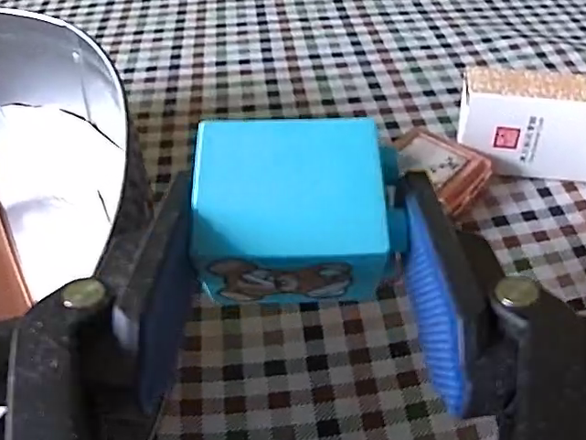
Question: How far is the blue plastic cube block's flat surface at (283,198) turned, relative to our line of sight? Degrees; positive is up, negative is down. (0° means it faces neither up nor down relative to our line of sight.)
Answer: 25

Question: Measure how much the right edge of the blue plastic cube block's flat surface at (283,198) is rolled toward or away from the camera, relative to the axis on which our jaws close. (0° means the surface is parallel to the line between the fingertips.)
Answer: toward by 2 degrees

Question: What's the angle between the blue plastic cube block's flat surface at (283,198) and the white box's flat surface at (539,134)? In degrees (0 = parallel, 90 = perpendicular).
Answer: 64 degrees

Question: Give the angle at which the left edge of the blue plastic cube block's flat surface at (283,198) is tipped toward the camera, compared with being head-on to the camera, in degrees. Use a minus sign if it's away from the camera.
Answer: -2

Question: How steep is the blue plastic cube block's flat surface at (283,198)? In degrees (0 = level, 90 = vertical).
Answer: 20 degrees

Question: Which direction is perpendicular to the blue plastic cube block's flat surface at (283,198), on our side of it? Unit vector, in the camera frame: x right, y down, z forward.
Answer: [-0.02, -0.39, -0.92]

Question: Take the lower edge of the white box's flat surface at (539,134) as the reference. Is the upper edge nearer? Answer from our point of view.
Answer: yes

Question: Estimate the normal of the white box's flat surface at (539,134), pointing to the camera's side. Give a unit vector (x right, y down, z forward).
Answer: [-0.25, 0.63, -0.74]

